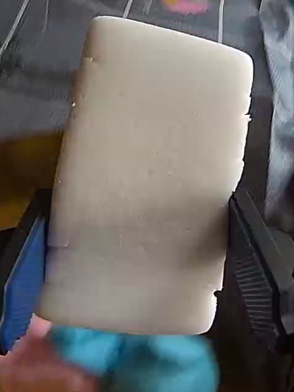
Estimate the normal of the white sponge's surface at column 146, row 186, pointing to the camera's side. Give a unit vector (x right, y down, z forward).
[0.18, 0.04, -0.98]
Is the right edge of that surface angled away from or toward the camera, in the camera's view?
Away from the camera
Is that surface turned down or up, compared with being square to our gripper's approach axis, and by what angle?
28 deg up
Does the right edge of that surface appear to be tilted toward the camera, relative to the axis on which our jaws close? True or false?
False
